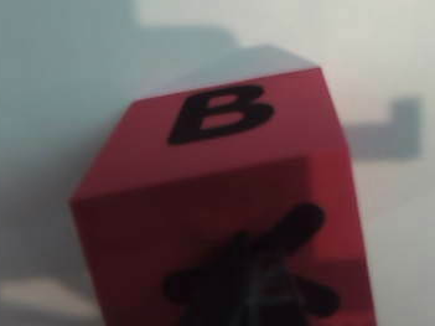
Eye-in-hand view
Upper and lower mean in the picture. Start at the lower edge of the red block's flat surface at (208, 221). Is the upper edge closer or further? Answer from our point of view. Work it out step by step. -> Normal (right, down, forward): (-0.09, 0.44, -0.89)
Result: Closer
